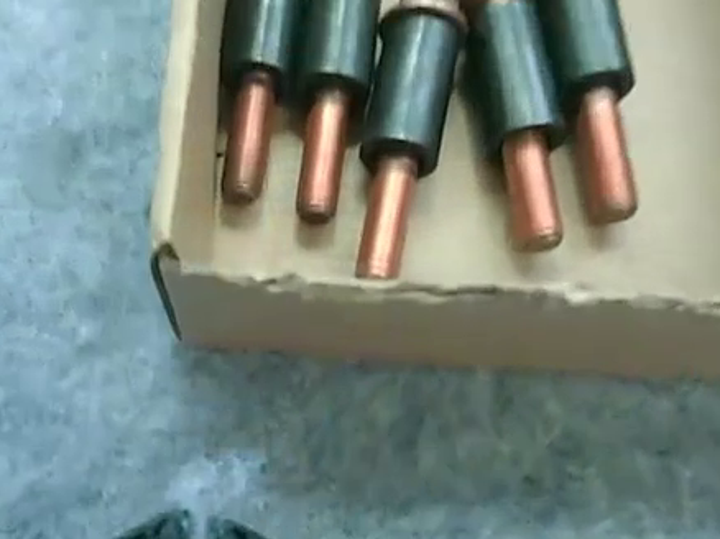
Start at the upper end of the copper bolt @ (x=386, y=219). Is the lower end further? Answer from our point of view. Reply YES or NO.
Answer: NO
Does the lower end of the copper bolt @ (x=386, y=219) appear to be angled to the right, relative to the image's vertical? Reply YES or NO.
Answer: NO
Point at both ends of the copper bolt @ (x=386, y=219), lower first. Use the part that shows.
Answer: (x=372, y=280) and (x=401, y=155)
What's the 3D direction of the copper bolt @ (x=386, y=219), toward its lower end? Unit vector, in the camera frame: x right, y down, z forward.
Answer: x=-0.21, y=0.93, z=-0.31
